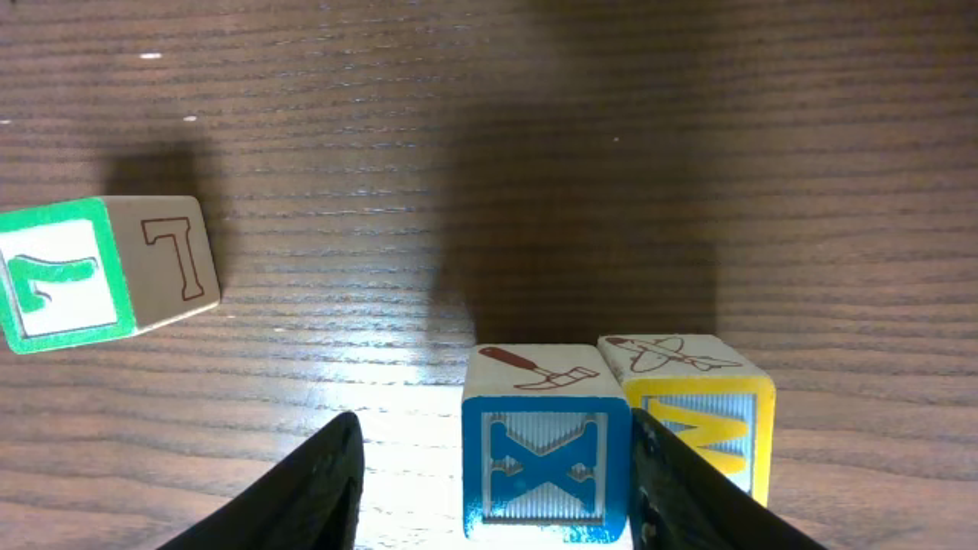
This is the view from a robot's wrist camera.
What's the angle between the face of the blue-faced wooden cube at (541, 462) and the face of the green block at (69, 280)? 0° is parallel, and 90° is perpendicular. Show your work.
Normal (right, down, forward): [-0.04, 0.02, -1.00]
Other normal: [-0.04, 0.16, -0.99]
Result: 8°

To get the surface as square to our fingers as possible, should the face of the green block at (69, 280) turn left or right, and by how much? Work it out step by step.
Normal (right, down, forward): [-0.04, 0.16, -0.99]
Fingers: [0.00, -0.42, 0.91]
Result: turn it right by 3°

